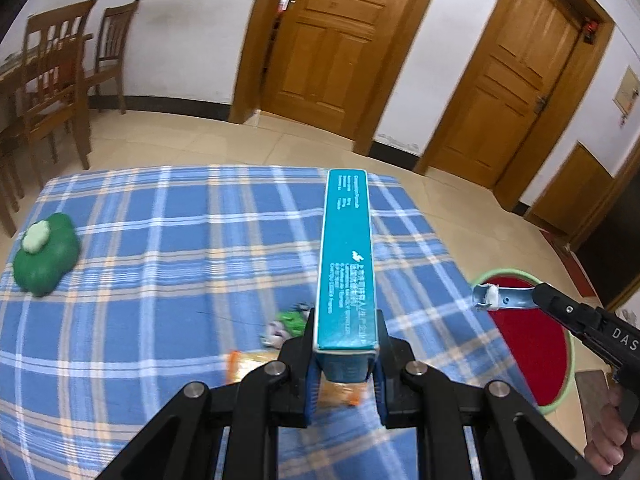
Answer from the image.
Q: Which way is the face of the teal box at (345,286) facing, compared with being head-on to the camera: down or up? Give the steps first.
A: Normal (right, down, forward): [-0.05, -0.62, -0.78]
Result: up
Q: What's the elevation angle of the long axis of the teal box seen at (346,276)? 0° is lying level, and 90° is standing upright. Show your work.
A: Ends: upper (347,169); lower (345,382)
Axis, lower to upper (right, down, forward): [0.07, -0.79, 0.61]
Up: [0.22, -0.69, -0.69]
Result: 8°
